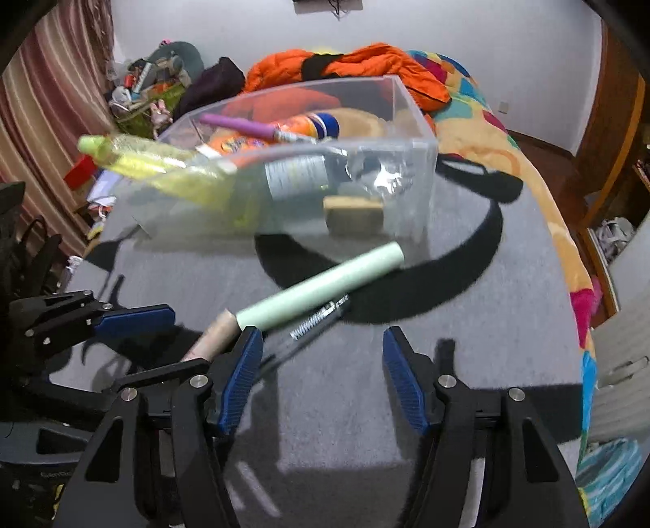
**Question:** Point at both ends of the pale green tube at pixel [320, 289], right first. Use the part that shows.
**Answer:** [401, 249] and [239, 327]

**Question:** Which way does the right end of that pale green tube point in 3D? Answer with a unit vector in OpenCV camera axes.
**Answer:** [0.90, -0.43, 0.12]

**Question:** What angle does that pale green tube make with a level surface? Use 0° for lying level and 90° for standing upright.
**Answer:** 1 degree.

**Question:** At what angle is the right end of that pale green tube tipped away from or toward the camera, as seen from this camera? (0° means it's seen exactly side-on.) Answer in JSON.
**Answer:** {"direction": "away", "degrees": 4}

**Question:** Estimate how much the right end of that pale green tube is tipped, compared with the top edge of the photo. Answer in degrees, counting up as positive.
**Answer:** 26

